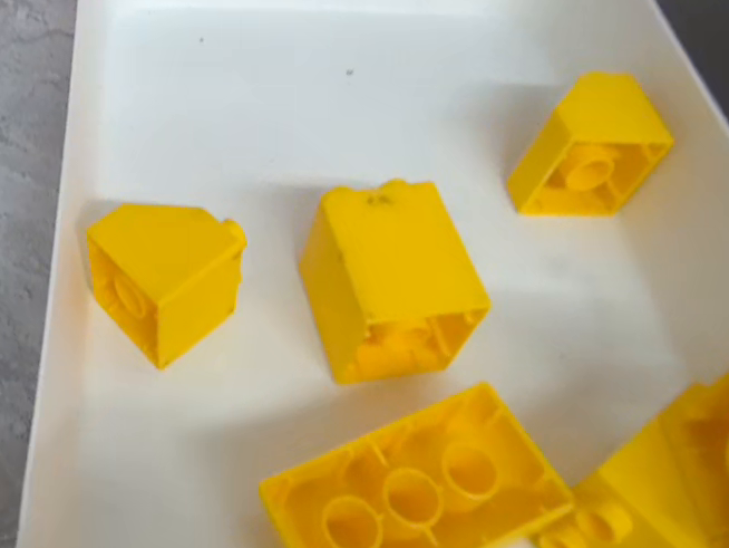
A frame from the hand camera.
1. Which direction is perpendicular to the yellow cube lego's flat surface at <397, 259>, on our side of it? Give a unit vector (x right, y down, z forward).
[0.25, -0.54, -0.80]
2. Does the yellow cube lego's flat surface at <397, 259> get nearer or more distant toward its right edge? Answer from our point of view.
more distant
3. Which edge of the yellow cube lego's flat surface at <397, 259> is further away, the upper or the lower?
upper
